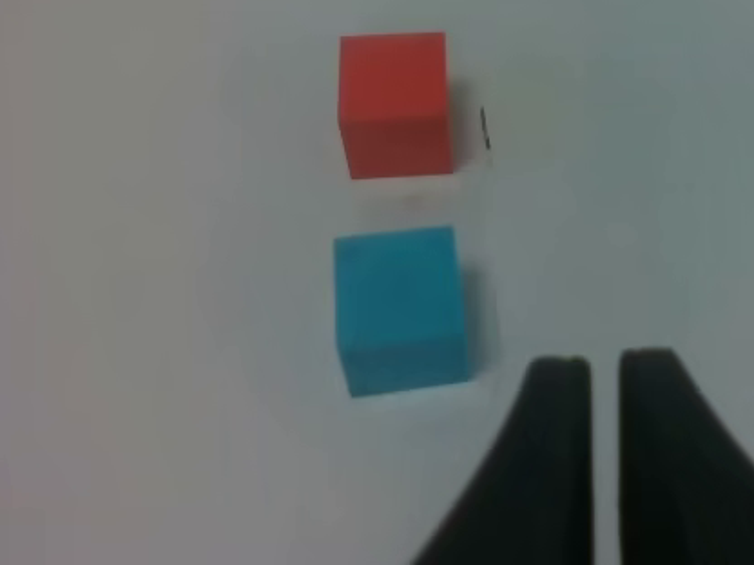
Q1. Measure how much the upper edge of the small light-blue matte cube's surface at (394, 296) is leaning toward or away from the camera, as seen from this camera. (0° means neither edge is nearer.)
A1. 28° away from the camera

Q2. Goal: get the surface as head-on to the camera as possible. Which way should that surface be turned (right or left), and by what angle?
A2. Turn it 6° right

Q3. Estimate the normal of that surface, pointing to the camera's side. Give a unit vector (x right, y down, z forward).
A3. [-0.10, -0.47, -0.88]

